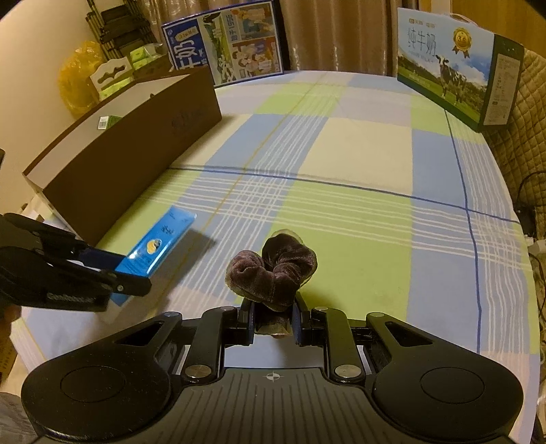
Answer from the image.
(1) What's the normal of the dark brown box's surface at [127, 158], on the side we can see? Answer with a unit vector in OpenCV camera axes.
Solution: (0.88, 0.28, -0.38)
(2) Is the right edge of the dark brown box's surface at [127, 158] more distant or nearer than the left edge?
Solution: more distant
